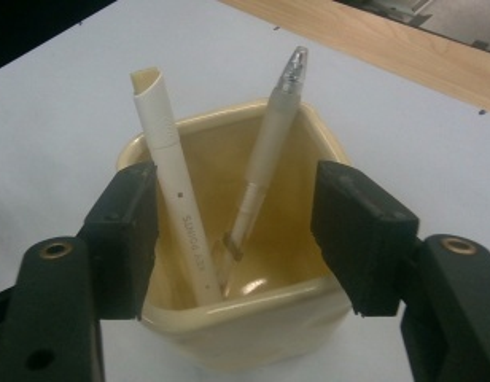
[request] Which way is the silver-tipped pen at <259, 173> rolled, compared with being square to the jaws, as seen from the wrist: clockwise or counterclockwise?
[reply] clockwise
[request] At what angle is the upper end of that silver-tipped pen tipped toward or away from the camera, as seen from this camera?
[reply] 28° toward
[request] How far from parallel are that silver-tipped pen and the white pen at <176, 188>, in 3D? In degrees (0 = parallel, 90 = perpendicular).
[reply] 27°
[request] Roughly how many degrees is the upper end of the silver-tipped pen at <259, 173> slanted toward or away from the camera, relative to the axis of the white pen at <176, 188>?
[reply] 3° toward
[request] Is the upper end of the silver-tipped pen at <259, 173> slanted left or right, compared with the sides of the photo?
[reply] right
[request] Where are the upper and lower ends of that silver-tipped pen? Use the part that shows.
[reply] <302, 47> and <219, 291>
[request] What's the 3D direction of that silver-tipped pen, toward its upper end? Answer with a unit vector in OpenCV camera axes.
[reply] (0.27, -0.84, -0.47)
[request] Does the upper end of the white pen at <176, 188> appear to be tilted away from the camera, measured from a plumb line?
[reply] yes
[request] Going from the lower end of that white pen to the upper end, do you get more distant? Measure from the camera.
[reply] no
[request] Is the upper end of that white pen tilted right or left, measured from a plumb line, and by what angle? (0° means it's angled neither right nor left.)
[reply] 5° right
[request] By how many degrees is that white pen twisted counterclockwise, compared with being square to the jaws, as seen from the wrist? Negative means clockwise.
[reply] 14
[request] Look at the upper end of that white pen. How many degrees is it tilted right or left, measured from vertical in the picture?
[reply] 17° left
